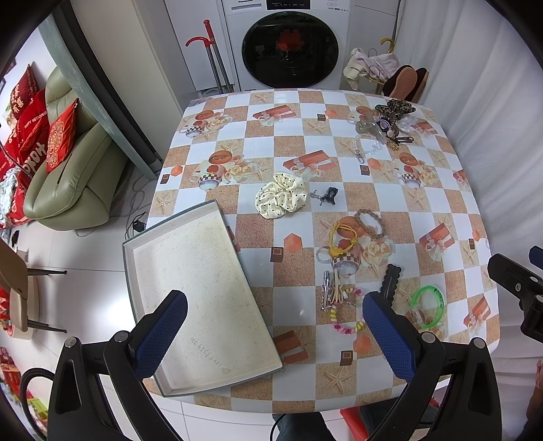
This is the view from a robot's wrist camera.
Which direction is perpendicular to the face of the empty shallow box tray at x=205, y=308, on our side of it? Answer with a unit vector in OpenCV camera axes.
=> [-0.05, -0.42, -0.91]
